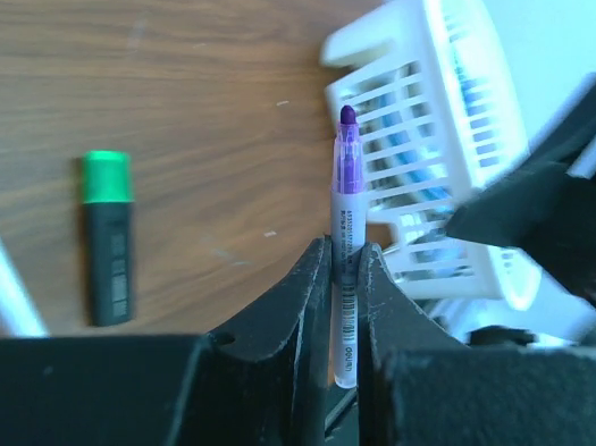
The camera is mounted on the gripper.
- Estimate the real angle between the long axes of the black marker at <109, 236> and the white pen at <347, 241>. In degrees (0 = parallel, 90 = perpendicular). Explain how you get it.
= Ends: upper <104, 151>; lower <114, 324>
Axis, lower to upper (right, down, forward): (-0.11, -0.99, 0.03)
Other ends: upper <351, 106>; lower <341, 387>
Other axis, lower to upper: (-0.02, -0.89, -0.46)
Result: 29 deg
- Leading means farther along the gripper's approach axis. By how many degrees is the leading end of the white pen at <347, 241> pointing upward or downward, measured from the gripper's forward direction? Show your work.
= Ends: upper <351, 106>; lower <341, 387>
Axis, lower to upper (right, down, forward): (-0.02, -0.89, -0.46)
Fingers: (0.09, -0.81, 0.58)
Result: upward by 63 deg
